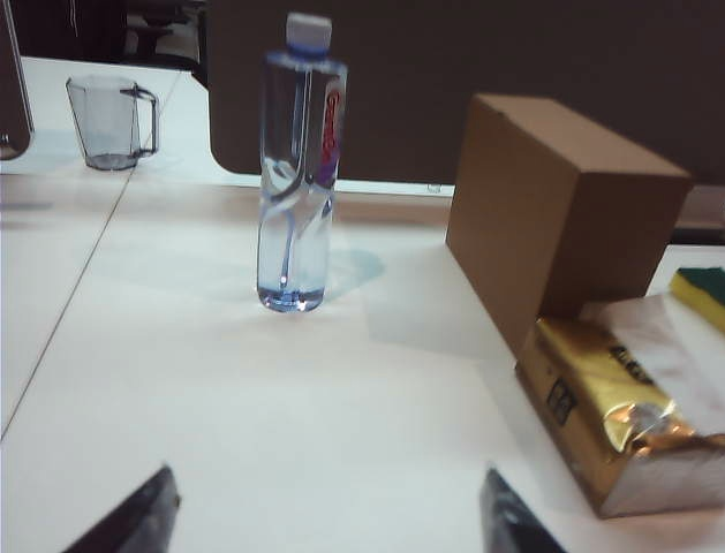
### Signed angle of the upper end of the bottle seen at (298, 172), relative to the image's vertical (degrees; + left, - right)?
-4

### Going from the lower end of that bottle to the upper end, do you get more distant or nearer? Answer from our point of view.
Nearer

